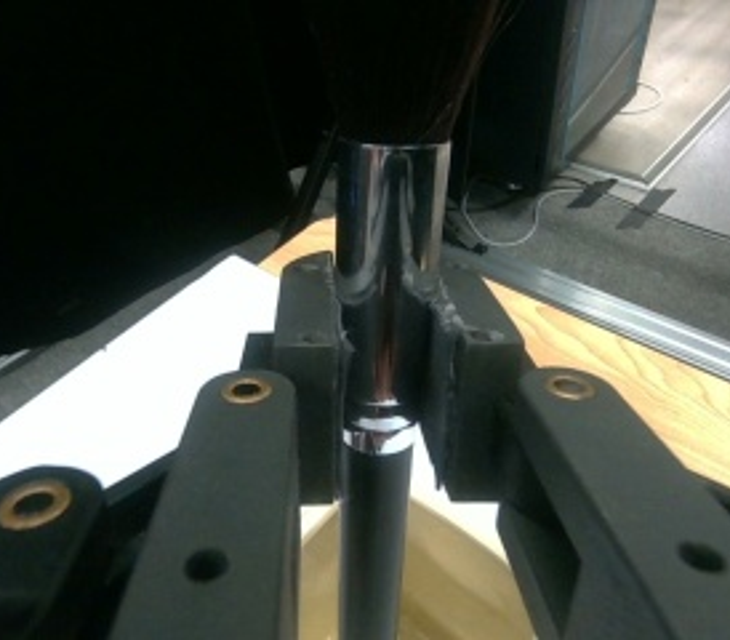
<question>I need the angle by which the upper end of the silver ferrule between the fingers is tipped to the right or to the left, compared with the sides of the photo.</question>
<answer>to the right by 3 degrees</answer>
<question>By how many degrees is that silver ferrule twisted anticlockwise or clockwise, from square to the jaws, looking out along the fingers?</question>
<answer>clockwise by 1 degree</answer>
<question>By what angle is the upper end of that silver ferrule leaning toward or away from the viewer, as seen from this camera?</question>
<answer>toward the viewer by 14 degrees</answer>
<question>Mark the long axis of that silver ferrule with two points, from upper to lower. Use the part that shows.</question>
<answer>(x=396, y=142) and (x=380, y=454)</answer>
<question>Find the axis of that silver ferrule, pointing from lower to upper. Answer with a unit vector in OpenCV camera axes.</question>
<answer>(0.04, -0.96, -0.27)</answer>
